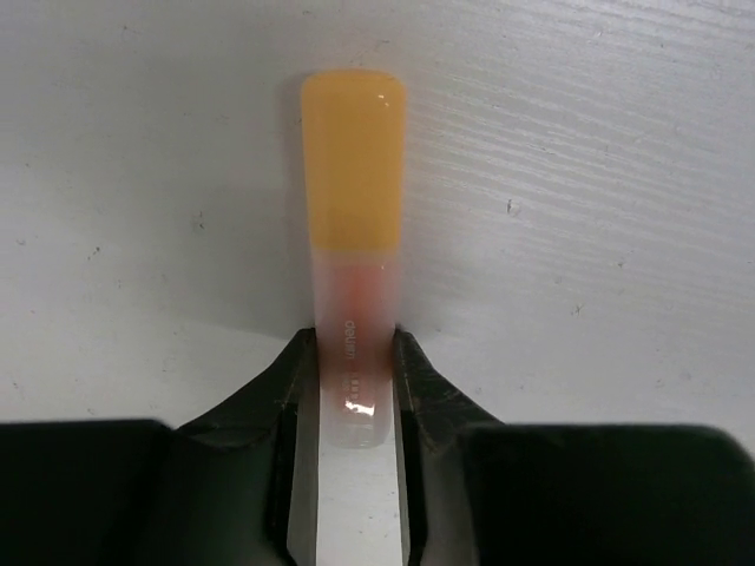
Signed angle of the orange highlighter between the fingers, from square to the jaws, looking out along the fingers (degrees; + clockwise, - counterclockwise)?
2
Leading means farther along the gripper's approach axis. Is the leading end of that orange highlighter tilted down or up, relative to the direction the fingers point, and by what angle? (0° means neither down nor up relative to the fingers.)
70 deg up
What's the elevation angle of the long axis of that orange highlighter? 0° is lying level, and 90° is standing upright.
2 deg
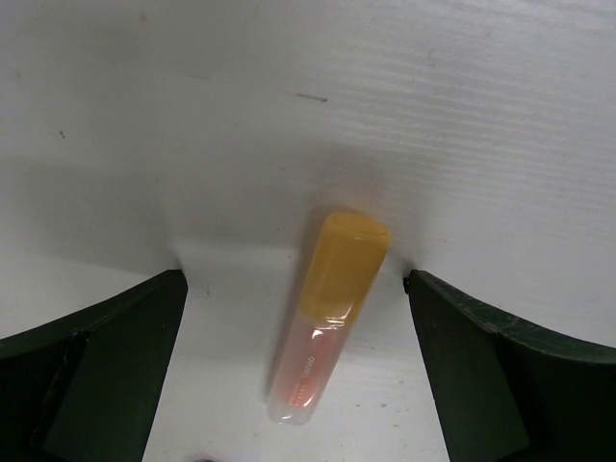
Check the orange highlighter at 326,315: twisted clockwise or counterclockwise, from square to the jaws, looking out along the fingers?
Clockwise
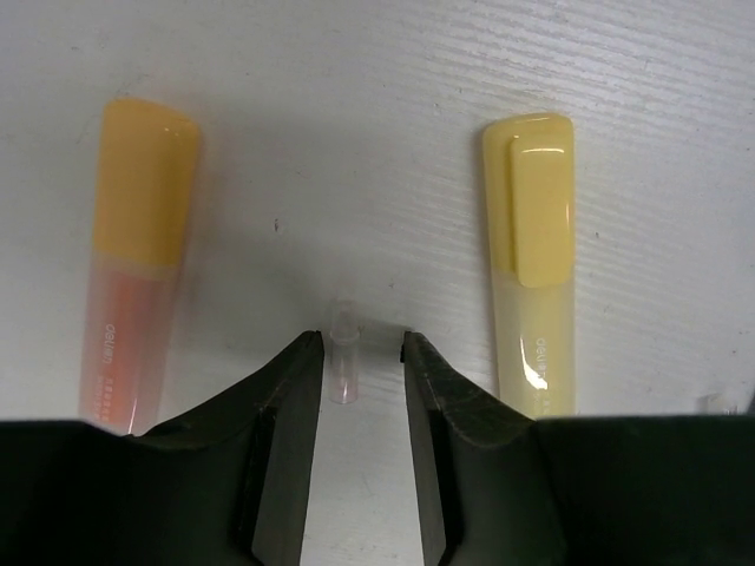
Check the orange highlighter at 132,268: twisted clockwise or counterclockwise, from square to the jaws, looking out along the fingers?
Clockwise
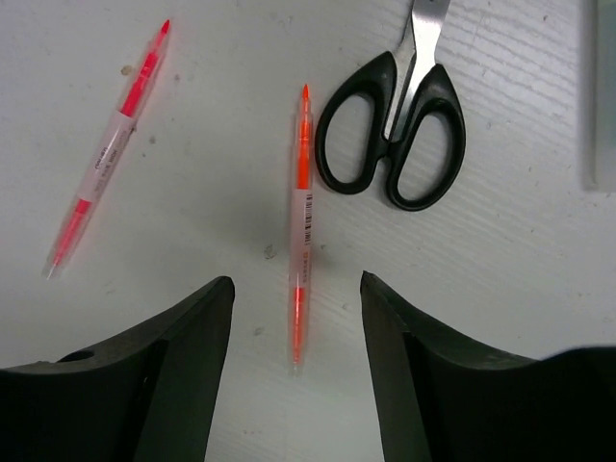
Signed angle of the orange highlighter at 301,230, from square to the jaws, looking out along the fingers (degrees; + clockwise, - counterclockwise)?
4
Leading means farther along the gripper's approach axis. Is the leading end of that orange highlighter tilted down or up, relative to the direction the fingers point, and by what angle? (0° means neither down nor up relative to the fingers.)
56 deg up
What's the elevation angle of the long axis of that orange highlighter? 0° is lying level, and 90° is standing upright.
0 deg
